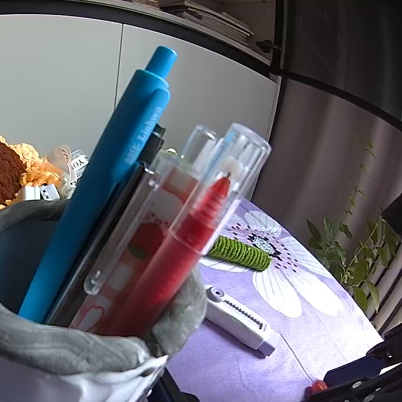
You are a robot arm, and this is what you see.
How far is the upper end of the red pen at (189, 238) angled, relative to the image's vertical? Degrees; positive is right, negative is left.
33
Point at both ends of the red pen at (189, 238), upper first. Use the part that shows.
(252, 131) and (116, 342)
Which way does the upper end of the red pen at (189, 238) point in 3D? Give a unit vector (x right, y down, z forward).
(0.54, -0.84, 0.01)
